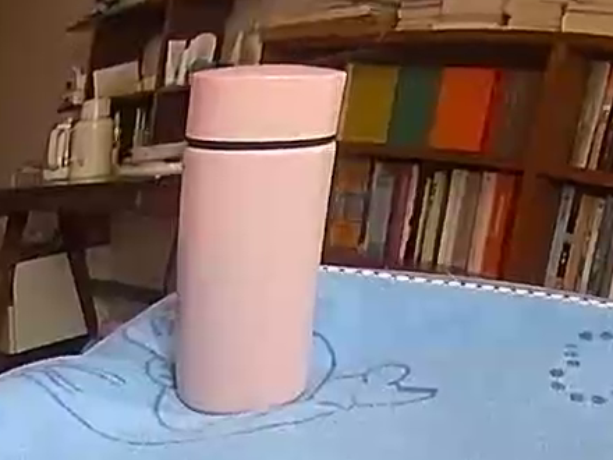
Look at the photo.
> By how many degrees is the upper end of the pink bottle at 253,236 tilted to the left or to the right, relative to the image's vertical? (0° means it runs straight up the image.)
Right by 4°.
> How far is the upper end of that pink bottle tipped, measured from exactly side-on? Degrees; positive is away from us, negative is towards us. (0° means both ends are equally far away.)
-17
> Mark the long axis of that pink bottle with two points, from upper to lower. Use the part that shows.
271,65 and 247,410
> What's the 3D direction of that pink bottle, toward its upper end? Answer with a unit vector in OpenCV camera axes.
(0.04, -0.96, -0.27)
